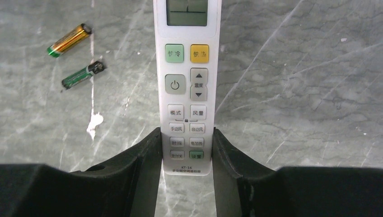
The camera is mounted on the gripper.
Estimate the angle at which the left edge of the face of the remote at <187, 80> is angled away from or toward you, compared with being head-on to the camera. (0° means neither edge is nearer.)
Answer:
3° away.
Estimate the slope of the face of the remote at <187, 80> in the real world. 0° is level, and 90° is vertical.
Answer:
4°.
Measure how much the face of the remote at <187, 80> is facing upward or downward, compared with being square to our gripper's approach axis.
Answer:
26° up.
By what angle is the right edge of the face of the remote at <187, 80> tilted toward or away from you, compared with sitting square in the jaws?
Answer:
0°.
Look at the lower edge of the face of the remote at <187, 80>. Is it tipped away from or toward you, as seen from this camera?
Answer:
Away.
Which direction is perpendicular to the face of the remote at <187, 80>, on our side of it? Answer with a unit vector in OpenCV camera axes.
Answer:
x=-0.03, y=0.40, z=-0.91
